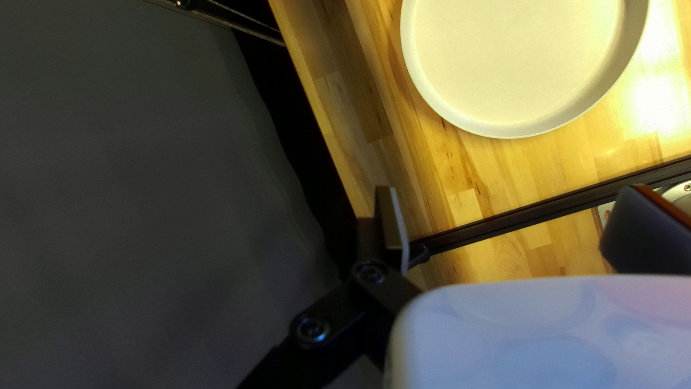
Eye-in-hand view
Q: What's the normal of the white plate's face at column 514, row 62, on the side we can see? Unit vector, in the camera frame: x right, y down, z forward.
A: [-0.14, 0.24, -0.96]
